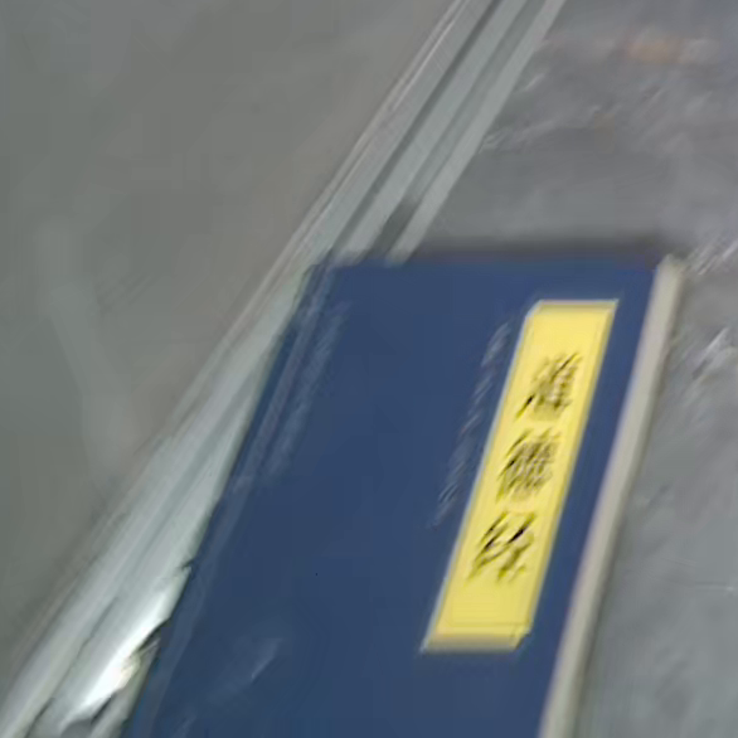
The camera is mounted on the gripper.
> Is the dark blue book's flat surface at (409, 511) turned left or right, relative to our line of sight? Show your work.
Normal (right, down, forward): x=-0.59, y=-0.16, z=-0.79
Result: Left
